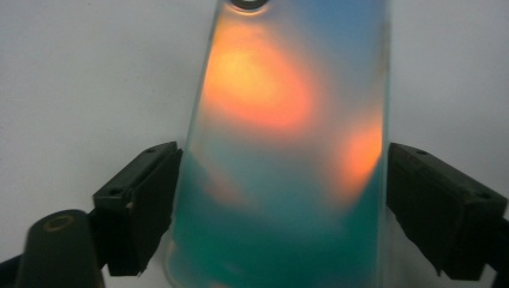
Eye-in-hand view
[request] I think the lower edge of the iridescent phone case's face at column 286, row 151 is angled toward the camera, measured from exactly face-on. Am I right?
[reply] Yes.
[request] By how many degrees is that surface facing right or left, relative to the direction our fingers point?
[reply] Left by 3 degrees.
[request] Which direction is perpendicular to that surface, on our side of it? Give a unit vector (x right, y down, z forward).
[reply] (-0.03, -0.28, -0.96)
